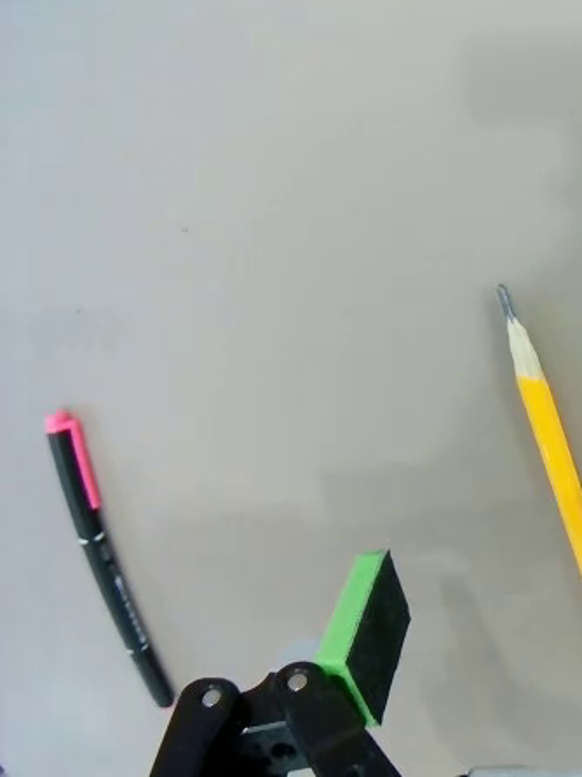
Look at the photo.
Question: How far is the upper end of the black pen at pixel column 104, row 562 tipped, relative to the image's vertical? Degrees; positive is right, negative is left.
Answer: -20

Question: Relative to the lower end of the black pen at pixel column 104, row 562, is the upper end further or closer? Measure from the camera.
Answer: Closer

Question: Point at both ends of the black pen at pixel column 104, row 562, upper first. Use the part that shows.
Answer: column 59, row 411 and column 167, row 707

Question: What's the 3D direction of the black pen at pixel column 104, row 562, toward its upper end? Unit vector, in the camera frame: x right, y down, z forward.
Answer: x=-0.15, y=-0.96, z=-0.24

